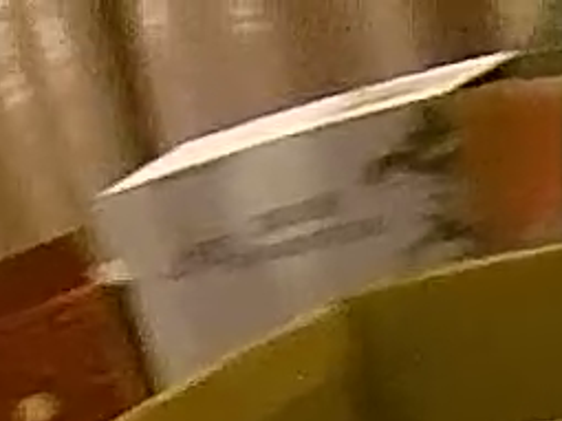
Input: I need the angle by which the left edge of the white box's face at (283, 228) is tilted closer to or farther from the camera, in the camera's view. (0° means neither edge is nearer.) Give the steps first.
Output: Normal (right, down, forward): (-0.45, 0.14, -0.88)
Result: 27 degrees farther
